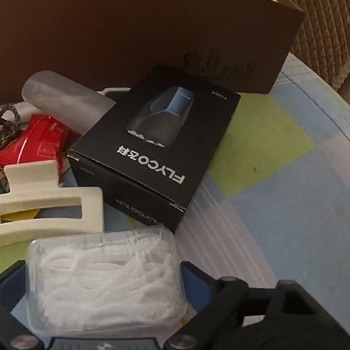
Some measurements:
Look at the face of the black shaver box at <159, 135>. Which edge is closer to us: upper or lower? the lower edge
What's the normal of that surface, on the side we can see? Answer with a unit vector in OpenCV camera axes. (0.18, -0.58, -0.79)
